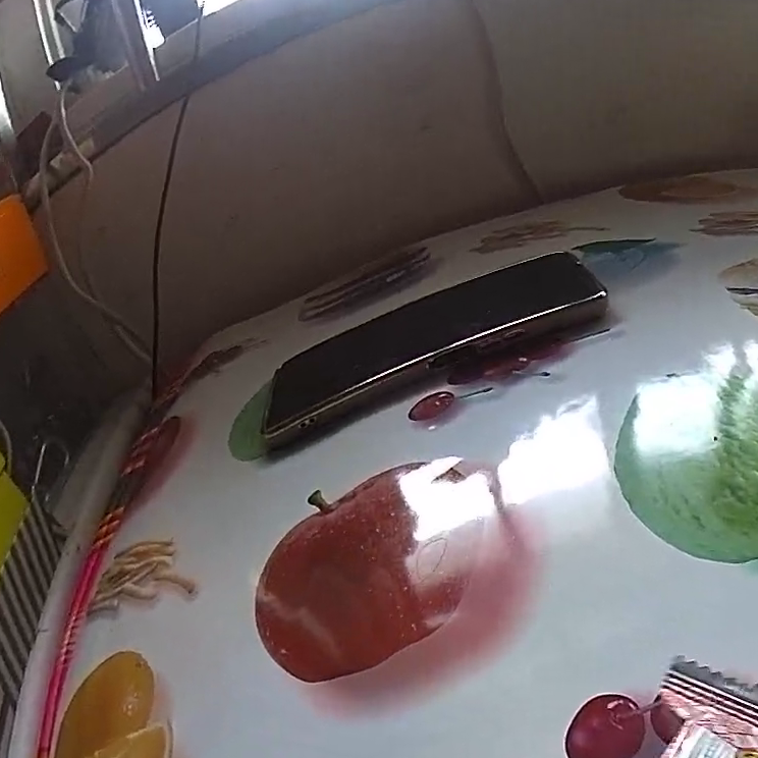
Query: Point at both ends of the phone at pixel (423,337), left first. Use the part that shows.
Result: (256,423) and (600,273)
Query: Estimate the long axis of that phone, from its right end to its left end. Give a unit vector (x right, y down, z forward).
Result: x=-0.91, y=0.40, z=0.11
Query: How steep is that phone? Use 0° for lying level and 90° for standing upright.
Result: 1 deg
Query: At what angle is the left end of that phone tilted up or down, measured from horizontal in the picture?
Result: Down by 23 deg
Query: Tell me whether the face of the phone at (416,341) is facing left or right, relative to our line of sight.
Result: Left
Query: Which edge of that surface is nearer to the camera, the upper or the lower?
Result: Lower
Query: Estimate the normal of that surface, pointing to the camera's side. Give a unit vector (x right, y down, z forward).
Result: x=-0.41, y=-0.80, z=-0.45
